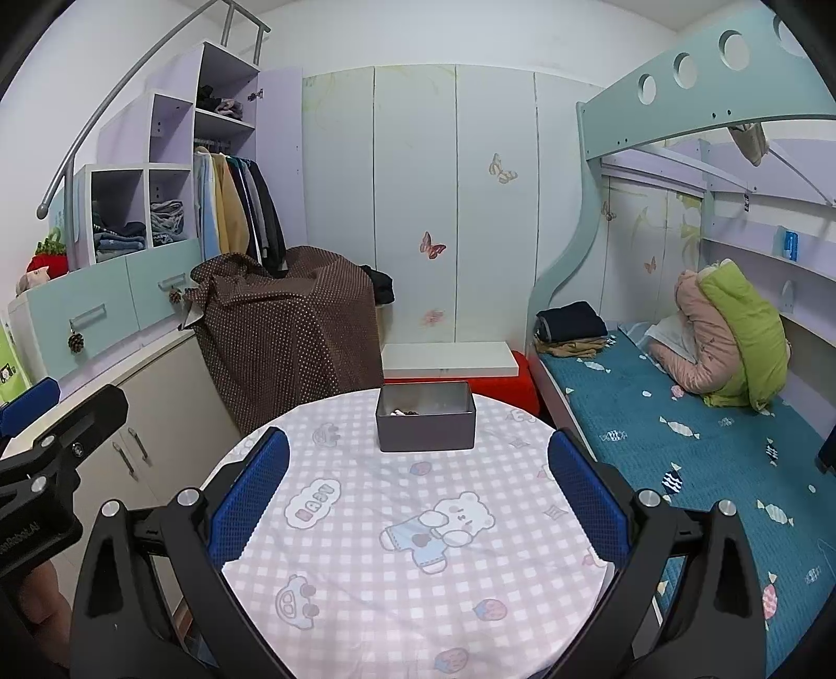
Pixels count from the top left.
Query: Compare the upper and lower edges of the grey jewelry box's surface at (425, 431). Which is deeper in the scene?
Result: The lower edge
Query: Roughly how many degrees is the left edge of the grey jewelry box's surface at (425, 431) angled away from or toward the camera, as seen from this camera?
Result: 1° toward the camera
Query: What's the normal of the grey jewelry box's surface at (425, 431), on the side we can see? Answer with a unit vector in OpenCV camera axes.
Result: (0.00, 0.37, -0.93)
